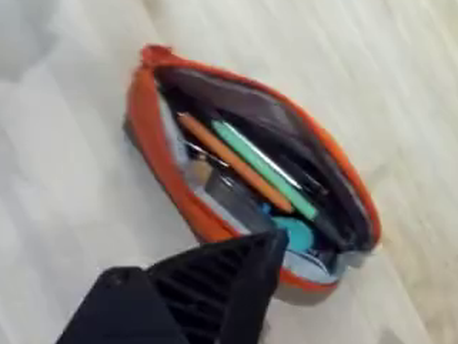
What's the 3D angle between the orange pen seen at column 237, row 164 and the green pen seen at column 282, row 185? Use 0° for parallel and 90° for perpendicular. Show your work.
Ends: left column 178, row 113; right column 291, row 211
Axis, right to left (right, down, forward): x=-0.73, y=-0.66, z=0.16
Other ends: right column 346, row 246; left column 214, row 120
Other axis, left to right: x=0.69, y=0.69, z=-0.24
Result: 5°
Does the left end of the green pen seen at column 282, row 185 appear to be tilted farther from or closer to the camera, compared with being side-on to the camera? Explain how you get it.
Ends: left column 214, row 120; right column 346, row 246
Axis, right to left (right, down, forward): x=-0.69, y=-0.69, z=0.24
Result: farther
